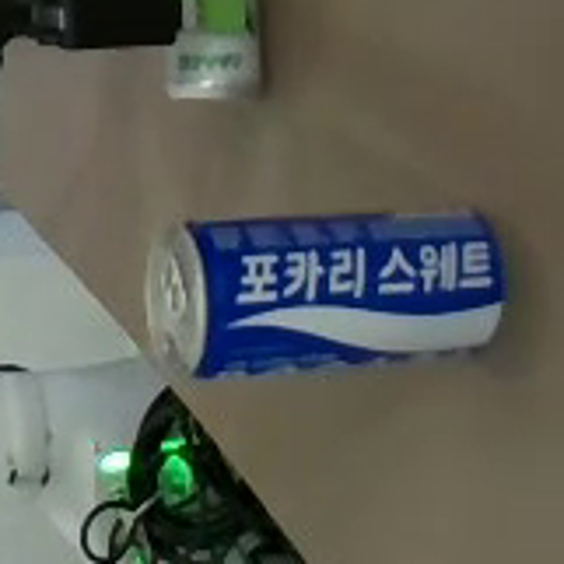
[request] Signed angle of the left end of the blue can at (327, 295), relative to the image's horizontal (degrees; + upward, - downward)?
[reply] -5
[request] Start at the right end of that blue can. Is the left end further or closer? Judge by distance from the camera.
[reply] closer
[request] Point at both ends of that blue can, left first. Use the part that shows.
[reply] (151, 310) and (501, 278)
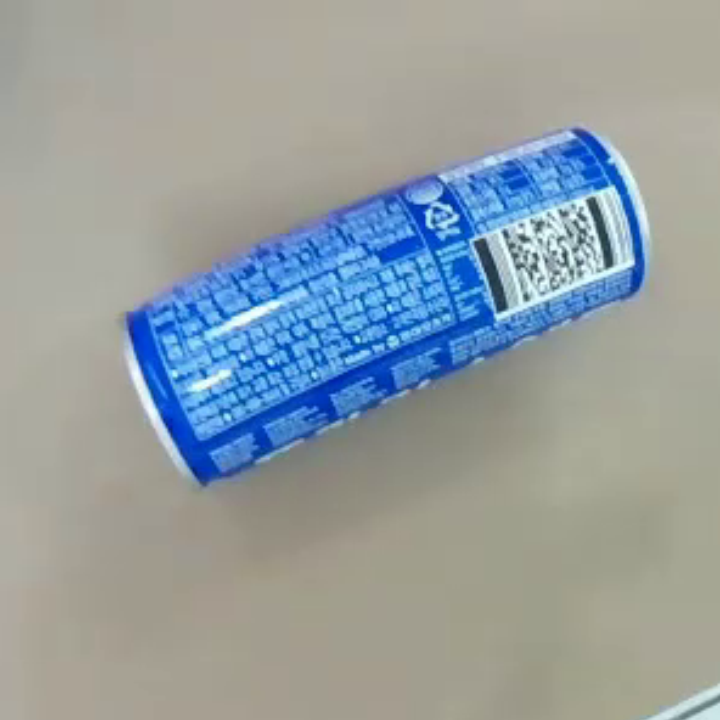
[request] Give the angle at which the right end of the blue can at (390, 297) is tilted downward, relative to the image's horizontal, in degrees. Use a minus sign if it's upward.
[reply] -24
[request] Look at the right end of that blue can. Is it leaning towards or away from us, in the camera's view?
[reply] away
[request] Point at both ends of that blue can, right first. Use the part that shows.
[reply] (639, 196) and (149, 418)
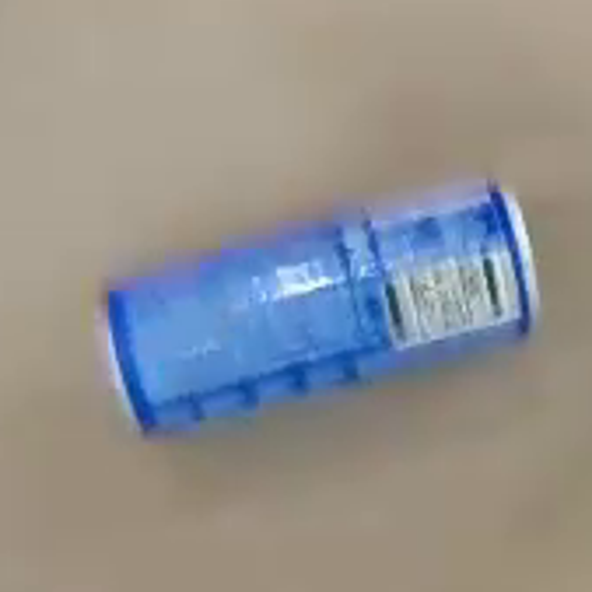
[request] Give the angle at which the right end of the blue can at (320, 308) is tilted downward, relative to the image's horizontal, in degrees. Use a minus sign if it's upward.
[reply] -16
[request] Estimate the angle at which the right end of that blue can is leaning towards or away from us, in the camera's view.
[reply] 1° towards
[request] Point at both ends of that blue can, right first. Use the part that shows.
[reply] (531, 254) and (111, 371)
